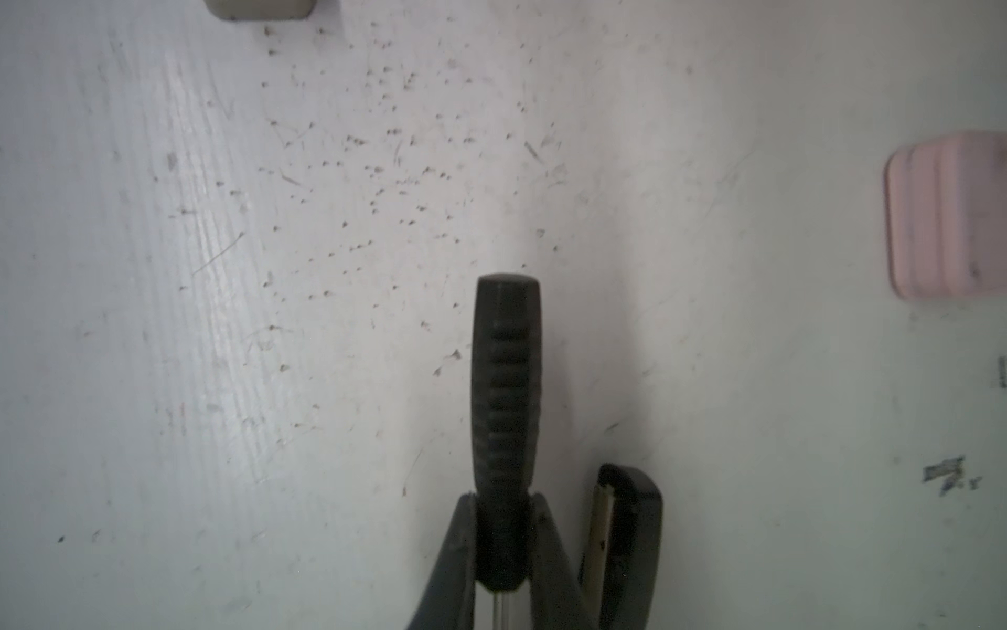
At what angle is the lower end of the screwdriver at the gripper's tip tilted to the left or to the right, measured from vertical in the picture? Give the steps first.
Ends: lower (x=499, y=629); upper (x=509, y=274)
Result: To the left by 2°
